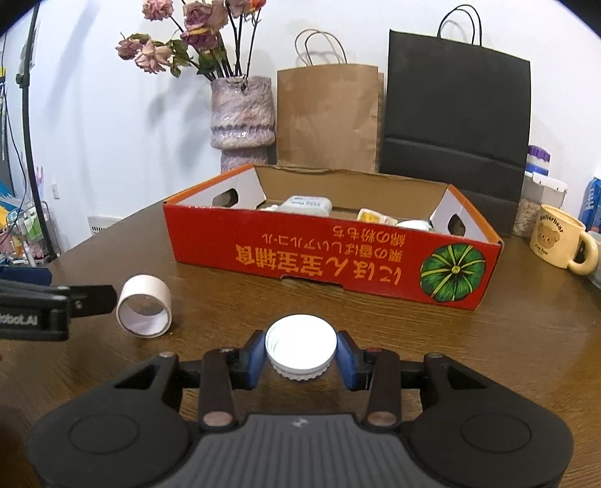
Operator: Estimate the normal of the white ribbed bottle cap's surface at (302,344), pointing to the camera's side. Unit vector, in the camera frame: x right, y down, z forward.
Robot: [-0.01, -0.85, -0.52]
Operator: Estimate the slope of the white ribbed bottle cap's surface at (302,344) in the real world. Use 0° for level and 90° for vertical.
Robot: 6°
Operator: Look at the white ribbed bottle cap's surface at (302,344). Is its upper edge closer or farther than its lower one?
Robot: Farther
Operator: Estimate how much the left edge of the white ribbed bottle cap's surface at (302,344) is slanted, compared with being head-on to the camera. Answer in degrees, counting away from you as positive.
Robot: 0
